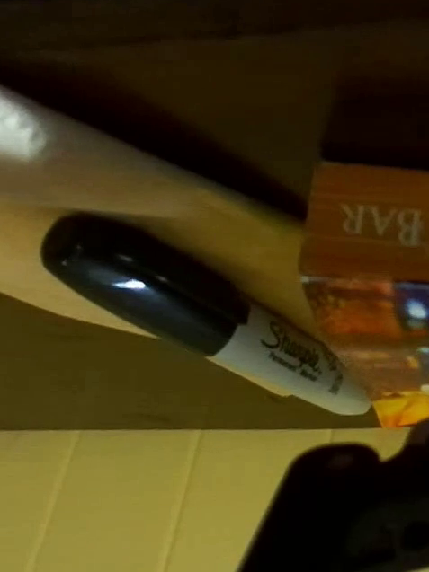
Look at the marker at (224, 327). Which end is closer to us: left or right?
The left end
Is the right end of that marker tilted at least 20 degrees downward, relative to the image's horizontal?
Yes
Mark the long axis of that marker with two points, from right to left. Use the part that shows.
(369, 407) and (49, 230)
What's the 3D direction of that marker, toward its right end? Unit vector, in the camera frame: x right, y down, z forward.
(0.61, 0.44, 0.66)
